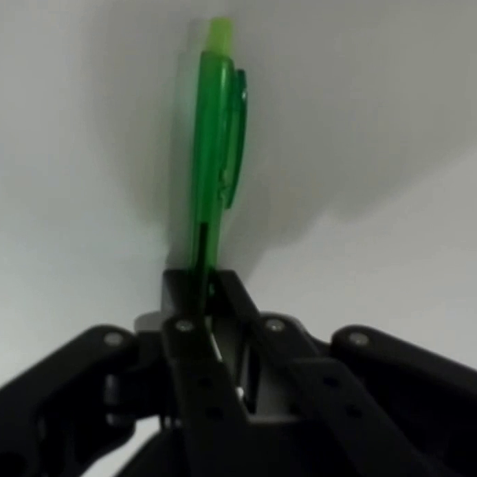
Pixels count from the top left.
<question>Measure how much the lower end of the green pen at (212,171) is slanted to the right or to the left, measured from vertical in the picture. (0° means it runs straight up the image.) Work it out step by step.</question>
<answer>Ends: lower (198,311); upper (229,18)
Result: to the left by 6°</answer>
